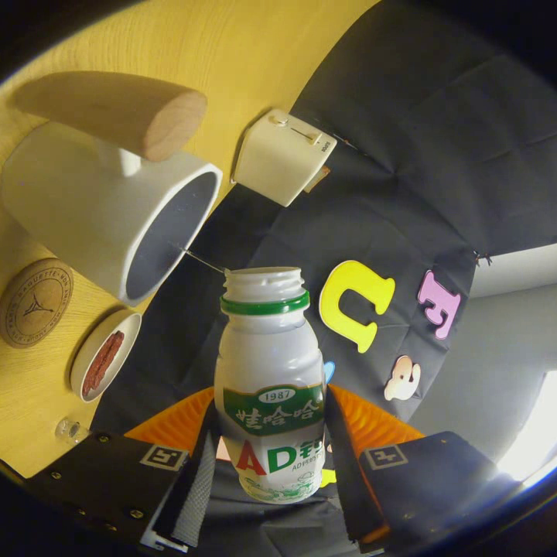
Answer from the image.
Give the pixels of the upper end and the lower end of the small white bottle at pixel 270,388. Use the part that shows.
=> 264,267 and 280,503
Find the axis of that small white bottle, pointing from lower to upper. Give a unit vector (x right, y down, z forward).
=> x=-0.04, y=-1.00, z=0.08
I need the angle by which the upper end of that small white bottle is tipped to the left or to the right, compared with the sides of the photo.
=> to the left by 4°
